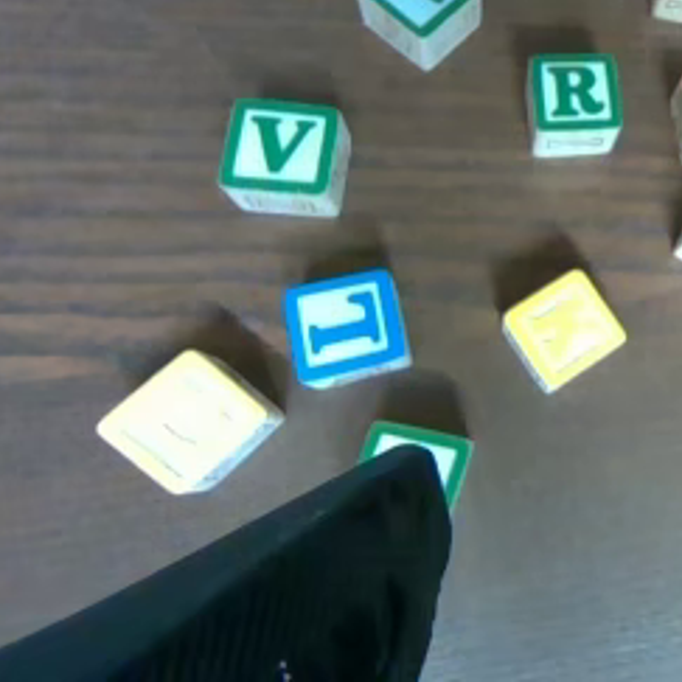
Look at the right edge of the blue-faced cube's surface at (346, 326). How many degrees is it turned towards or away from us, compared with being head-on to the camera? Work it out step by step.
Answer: Normal (right, down, forward): [-0.14, -0.12, -0.98]
Result: 8 degrees towards us
